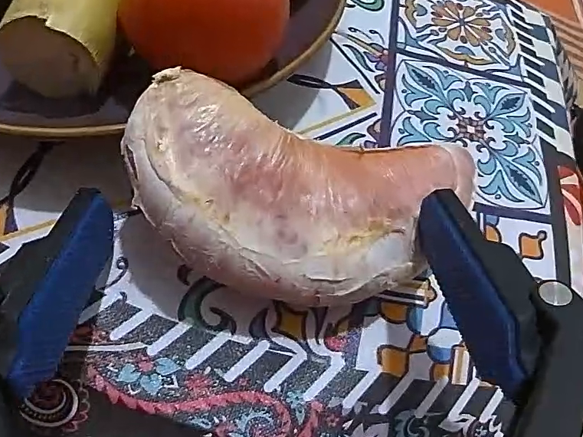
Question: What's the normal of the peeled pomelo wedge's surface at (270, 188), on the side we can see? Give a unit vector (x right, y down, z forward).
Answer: [0.41, -0.20, -0.89]

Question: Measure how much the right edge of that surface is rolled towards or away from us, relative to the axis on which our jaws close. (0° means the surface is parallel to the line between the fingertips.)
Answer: Away from us by 21°.

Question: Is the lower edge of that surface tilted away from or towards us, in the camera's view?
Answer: Towards us.

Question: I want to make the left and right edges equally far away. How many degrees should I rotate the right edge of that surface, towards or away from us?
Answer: Turn it towards us by 22°.

